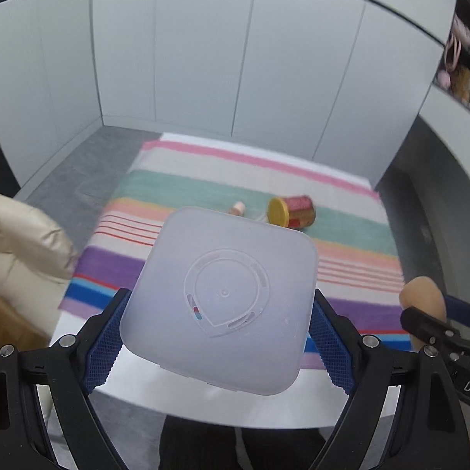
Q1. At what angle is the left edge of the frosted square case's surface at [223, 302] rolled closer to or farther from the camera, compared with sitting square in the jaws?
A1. farther from the camera by 2°

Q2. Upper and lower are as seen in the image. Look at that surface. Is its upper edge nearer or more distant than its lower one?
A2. more distant

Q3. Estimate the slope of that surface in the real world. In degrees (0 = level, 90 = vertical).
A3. 11°

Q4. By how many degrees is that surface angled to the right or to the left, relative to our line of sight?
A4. to the right by 1°

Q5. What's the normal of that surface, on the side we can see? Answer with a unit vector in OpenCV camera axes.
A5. x=0.05, y=-0.44, z=-0.89

